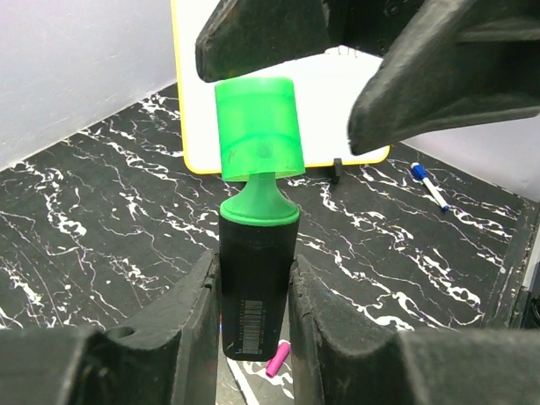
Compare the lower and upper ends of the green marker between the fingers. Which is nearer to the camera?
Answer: The upper end.
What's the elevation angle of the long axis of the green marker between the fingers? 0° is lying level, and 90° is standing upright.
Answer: 65°.
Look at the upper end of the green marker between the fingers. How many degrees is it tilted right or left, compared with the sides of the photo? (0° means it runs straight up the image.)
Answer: 3° right.
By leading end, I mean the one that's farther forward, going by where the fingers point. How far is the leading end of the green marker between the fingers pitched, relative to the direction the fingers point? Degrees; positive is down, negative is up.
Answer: -64
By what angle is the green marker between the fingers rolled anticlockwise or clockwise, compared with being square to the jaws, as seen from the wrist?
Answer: 3° clockwise.
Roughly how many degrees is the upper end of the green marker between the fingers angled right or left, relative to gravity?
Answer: 5° left.
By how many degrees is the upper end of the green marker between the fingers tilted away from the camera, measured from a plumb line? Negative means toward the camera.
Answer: 24
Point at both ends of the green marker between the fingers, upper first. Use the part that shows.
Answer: (264, 77) and (250, 360)
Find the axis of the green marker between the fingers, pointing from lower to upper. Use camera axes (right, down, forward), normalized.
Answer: x=0.06, y=-0.93, z=-0.37
